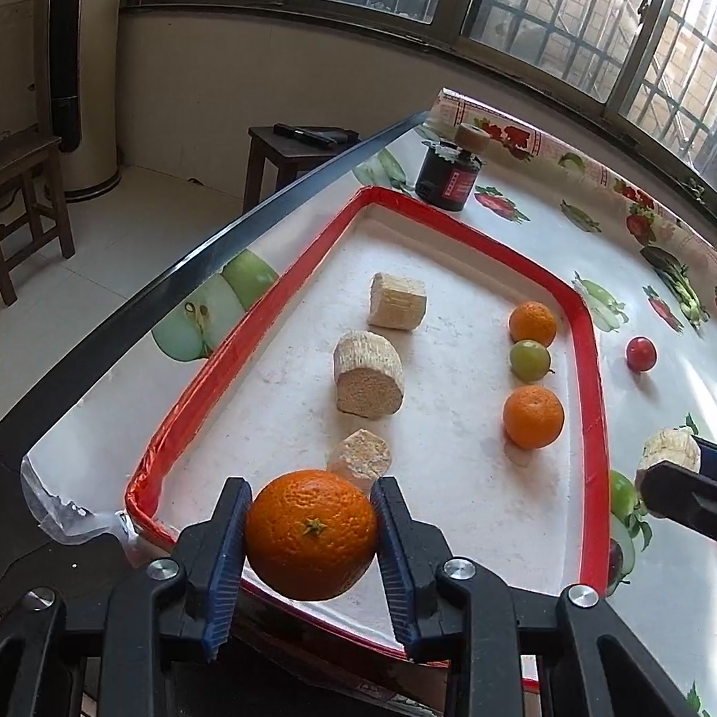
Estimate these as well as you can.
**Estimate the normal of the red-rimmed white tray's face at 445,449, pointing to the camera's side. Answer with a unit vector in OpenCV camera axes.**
(0.29, -0.63, -0.72)

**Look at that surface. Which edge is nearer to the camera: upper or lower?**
Lower

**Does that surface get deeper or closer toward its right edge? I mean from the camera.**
Deeper

